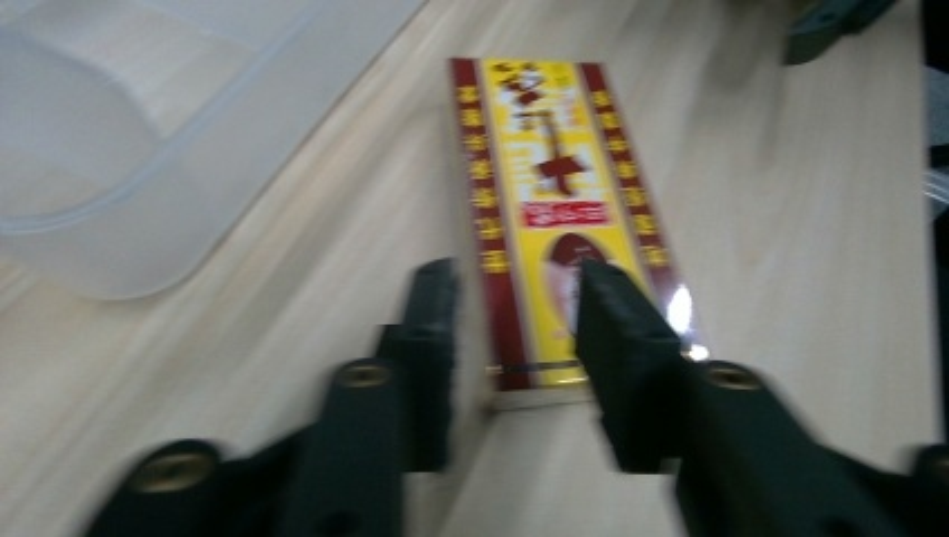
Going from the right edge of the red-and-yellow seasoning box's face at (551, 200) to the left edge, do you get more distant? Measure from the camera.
no

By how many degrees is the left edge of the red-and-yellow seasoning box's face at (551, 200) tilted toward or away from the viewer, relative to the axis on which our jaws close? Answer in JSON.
{"direction": "toward", "degrees": 7}

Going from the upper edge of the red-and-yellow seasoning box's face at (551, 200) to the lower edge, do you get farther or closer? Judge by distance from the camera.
closer

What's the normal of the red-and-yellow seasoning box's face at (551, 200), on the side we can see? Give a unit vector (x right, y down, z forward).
x=0.13, y=-0.48, z=-0.87

